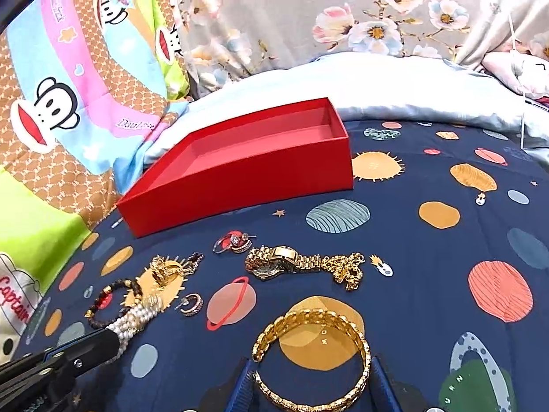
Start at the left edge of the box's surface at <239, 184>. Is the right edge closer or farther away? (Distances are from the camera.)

closer

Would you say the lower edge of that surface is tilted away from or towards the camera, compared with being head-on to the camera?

away

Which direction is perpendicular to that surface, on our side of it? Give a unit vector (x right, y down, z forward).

x=-0.07, y=0.56, z=-0.83

